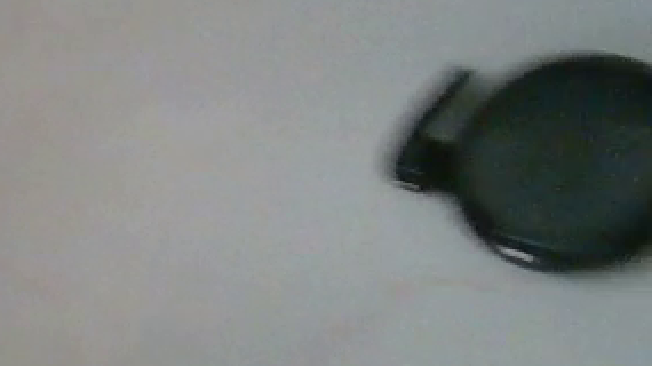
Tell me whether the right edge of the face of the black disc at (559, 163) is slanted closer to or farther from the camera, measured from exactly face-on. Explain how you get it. Normal (right, down, forward): (-0.40, -0.16, -0.90)
Result: Closer.
